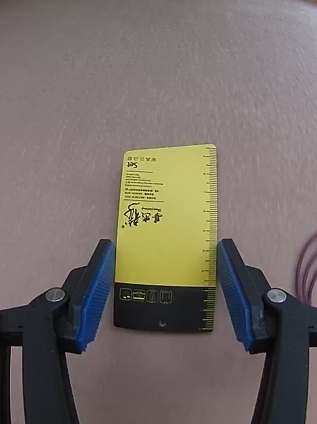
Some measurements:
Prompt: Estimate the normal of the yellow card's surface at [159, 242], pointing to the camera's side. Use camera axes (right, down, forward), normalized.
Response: x=-0.14, y=-0.14, z=-0.98

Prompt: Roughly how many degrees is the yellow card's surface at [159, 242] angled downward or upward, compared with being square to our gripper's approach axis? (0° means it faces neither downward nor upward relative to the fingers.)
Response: up by 31 degrees

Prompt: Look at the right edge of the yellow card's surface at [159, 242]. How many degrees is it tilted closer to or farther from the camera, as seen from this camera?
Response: closer by 8 degrees

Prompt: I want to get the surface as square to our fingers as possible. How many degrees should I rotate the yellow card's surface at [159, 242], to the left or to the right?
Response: turn it right by 8 degrees

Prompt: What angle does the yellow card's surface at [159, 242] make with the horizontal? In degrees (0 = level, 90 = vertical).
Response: 2 degrees

